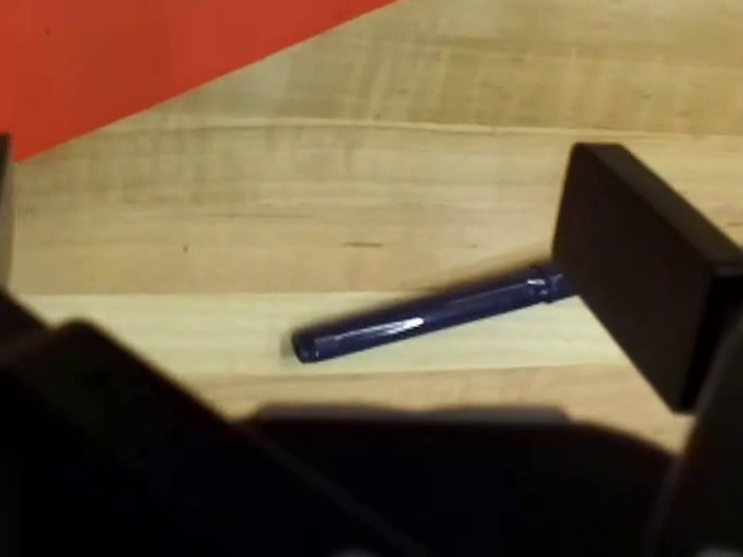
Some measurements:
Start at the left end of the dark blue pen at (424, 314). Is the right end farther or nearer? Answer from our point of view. farther
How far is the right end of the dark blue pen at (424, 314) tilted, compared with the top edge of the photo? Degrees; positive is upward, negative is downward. 15
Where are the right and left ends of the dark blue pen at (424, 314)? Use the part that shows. (566, 276) and (291, 350)
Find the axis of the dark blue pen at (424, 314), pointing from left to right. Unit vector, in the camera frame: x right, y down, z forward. x=0.85, y=-0.24, z=0.47
